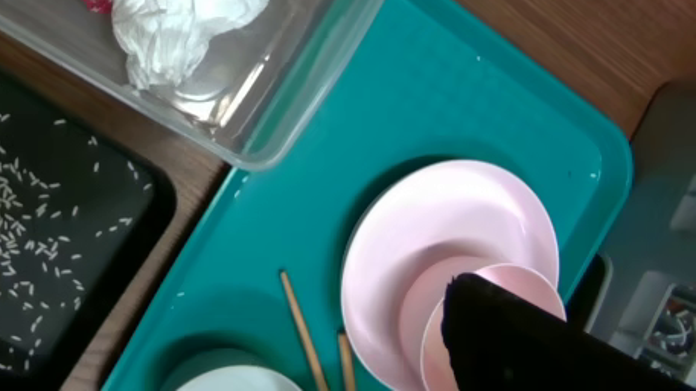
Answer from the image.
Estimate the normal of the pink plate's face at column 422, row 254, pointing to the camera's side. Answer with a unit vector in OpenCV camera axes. (0.44, 0.19, -0.88)
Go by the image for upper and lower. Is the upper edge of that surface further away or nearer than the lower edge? nearer
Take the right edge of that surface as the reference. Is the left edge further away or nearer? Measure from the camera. nearer
